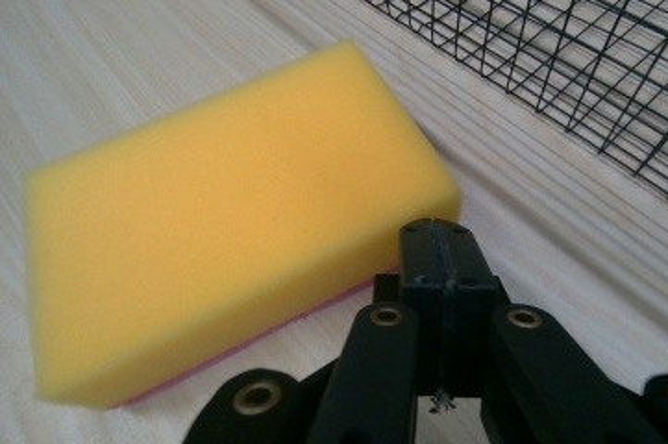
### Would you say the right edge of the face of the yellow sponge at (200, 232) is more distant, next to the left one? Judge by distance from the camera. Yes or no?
No

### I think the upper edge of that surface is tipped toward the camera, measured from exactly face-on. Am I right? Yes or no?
No

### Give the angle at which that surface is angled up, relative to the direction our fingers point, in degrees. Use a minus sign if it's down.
44

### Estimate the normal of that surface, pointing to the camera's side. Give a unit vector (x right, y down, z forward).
x=-0.20, y=-0.44, z=-0.87

